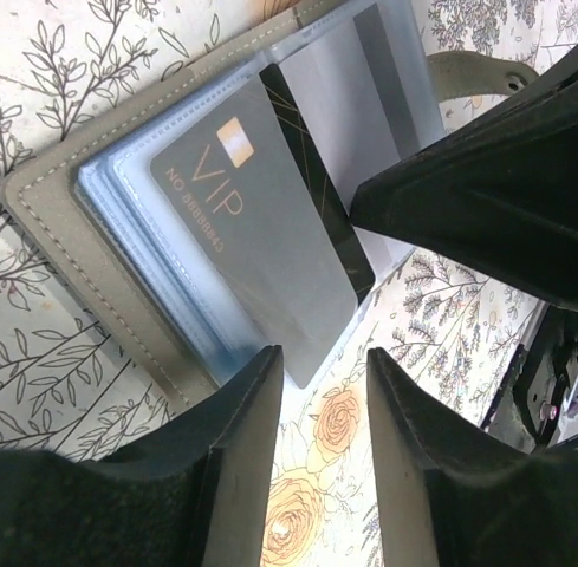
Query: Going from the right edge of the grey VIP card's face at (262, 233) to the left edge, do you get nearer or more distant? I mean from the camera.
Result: Nearer
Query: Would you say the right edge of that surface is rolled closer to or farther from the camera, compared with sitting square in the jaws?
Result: Farther from the camera
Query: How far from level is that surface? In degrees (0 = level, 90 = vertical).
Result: 1°
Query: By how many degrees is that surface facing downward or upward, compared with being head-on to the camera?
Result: 2° downward
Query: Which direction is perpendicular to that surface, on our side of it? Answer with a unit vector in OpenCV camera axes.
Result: (0.70, 0.09, -0.71)
